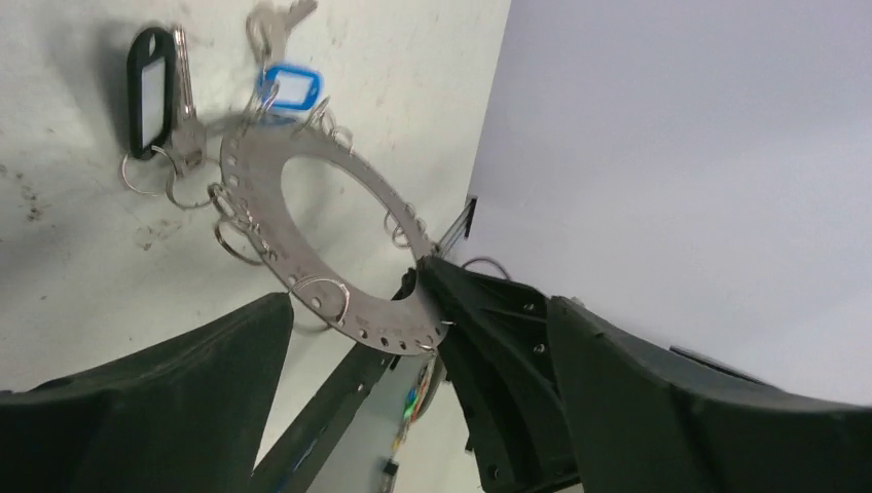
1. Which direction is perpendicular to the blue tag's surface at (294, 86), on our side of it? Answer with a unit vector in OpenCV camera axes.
(0.92, 0.32, -0.22)
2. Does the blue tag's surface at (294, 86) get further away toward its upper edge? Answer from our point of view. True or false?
False
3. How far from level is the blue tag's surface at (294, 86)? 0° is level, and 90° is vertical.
2 degrees
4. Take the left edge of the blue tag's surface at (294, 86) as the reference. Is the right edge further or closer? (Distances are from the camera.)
Further
